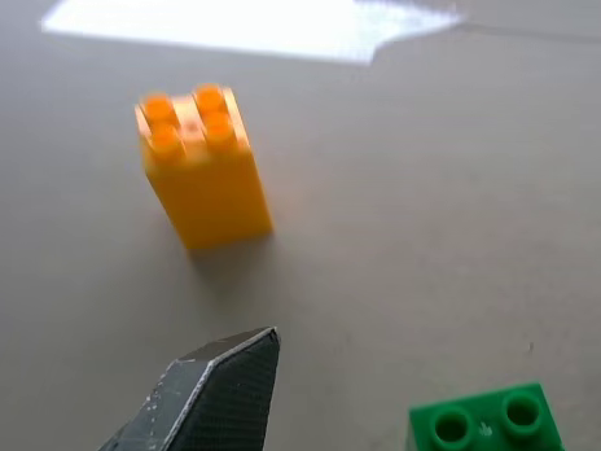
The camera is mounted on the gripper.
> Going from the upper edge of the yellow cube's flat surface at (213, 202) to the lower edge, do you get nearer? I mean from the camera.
nope
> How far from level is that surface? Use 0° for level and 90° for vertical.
86°
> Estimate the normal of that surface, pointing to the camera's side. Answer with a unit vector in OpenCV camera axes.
x=0.13, y=0.65, z=-0.75
